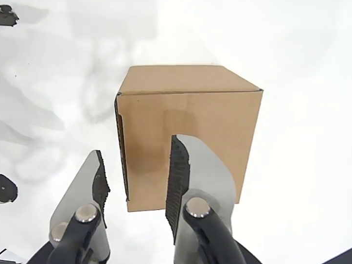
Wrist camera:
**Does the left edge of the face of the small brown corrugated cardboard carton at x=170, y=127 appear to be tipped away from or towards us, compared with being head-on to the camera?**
towards

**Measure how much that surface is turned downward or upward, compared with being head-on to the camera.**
down by 23 deg

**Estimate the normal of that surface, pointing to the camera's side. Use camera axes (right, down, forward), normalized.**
(0.16, 0.41, -0.90)

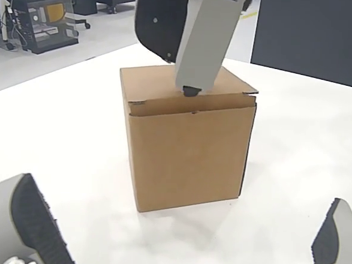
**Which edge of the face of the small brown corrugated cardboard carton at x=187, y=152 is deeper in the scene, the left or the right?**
right

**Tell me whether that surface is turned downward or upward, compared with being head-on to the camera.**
down

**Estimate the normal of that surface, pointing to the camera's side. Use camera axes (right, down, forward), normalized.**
(0.20, 0.48, -0.85)

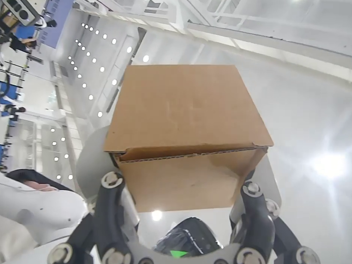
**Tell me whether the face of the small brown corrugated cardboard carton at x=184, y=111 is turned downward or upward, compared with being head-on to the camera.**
up

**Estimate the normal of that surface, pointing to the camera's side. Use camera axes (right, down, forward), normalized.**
(-0.05, -0.68, -0.73)

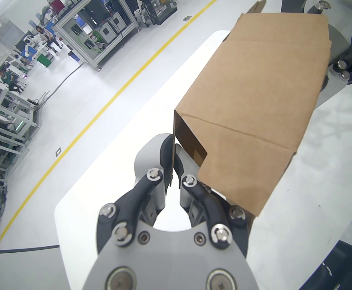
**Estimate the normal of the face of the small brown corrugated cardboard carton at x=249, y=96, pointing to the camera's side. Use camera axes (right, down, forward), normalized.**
(-0.32, -0.38, -0.87)

